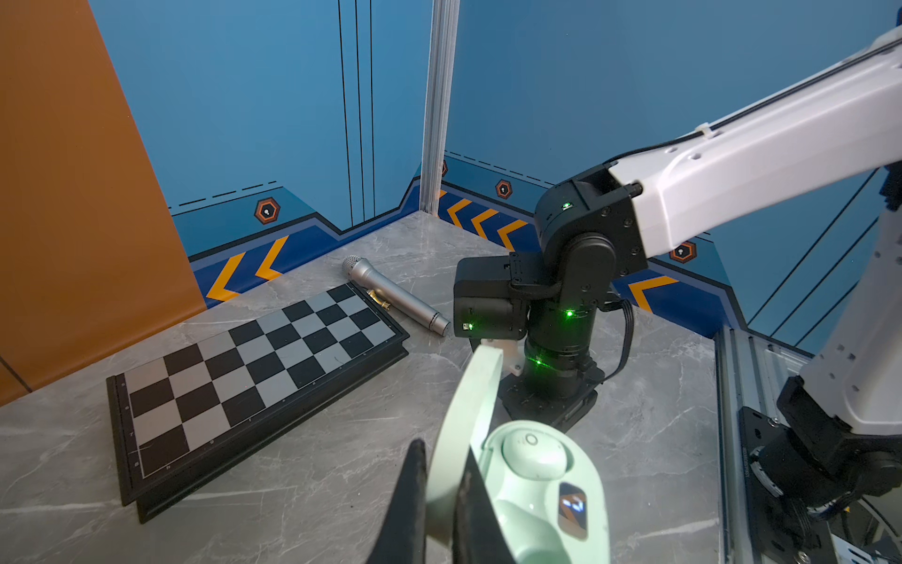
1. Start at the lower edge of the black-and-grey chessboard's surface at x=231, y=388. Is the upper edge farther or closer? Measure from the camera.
Farther
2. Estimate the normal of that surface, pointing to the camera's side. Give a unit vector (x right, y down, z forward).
x=0.13, y=-0.80, z=-0.58
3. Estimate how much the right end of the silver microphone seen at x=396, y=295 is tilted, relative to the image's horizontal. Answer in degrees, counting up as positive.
-34
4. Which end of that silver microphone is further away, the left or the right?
Left
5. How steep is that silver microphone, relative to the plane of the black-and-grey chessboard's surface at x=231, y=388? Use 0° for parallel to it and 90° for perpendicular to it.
4 degrees
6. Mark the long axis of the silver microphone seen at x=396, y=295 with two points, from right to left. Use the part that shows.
x=446, y=329 and x=343, y=260
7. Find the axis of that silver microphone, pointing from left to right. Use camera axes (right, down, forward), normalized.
x=0.82, y=0.46, z=-0.33
